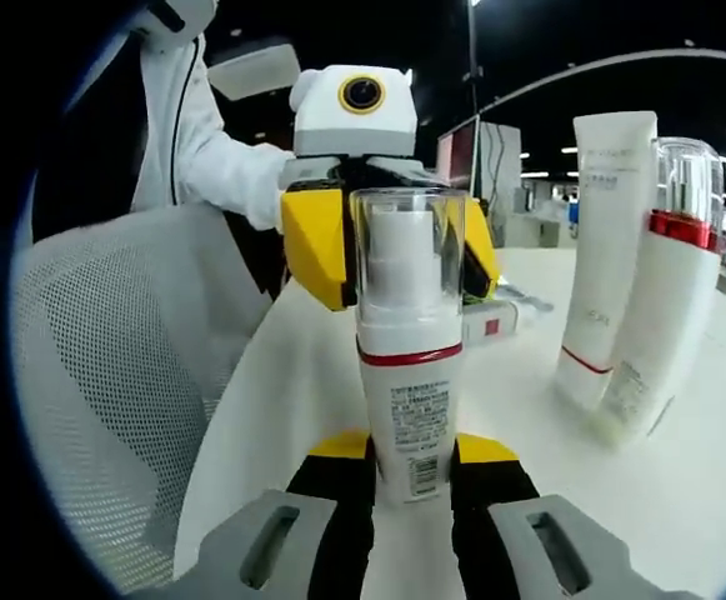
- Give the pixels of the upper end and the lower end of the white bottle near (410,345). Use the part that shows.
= (401,188) and (421,501)
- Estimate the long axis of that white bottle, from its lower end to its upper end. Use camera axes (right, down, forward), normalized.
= (-0.10, -0.97, -0.23)
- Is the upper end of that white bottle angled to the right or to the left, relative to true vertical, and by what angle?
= left by 1°
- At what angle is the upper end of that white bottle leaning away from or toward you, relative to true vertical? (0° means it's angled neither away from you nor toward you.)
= away by 7°
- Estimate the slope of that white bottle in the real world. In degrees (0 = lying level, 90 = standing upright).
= 83°
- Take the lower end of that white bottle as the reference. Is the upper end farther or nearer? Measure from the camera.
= nearer
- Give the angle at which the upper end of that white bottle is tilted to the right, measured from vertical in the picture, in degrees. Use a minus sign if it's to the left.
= -4
